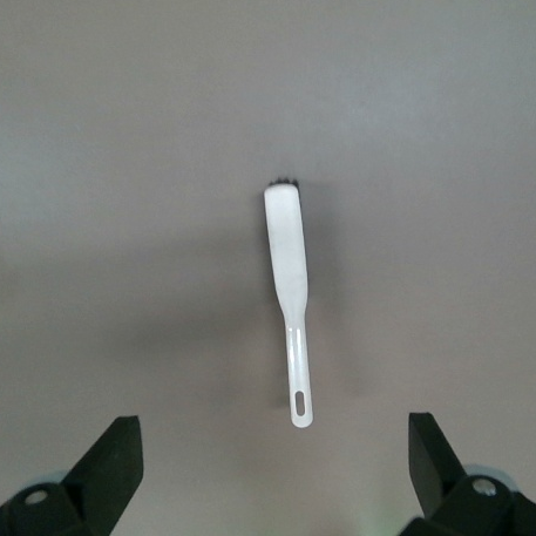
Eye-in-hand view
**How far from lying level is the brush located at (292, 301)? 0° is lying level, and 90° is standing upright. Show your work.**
Ends: upper (281, 181); lower (304, 427)
Axis, lower to upper (right, down, forward): [-0.10, -0.97, -0.24]
Up: [-0.10, 0.25, -0.96]
Result: 0 degrees

